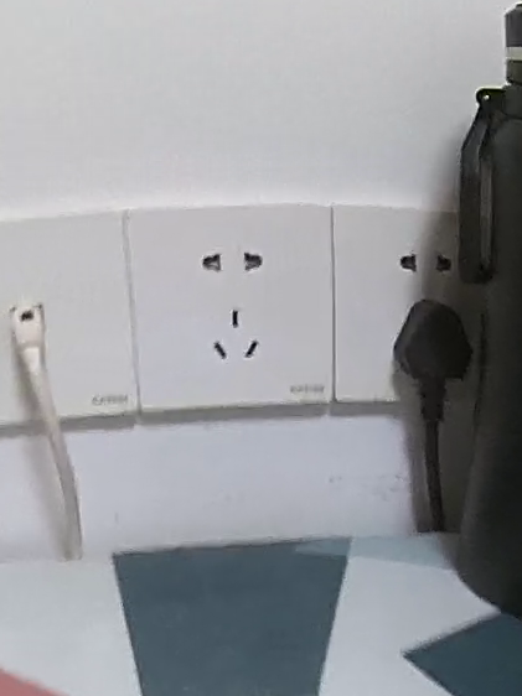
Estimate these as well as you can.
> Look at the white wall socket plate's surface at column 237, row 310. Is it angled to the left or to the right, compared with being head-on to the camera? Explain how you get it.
Normal (right, down, forward): (0.21, 0.23, -0.95)
Result: right
